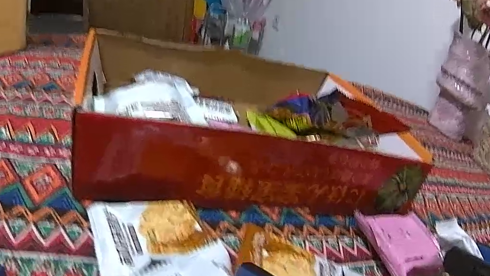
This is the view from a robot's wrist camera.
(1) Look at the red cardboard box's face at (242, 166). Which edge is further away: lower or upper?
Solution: The lower edge.
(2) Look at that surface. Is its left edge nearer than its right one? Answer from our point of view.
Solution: Yes.
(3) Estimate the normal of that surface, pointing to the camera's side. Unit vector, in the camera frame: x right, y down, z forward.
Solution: x=0.28, y=0.55, z=-0.79
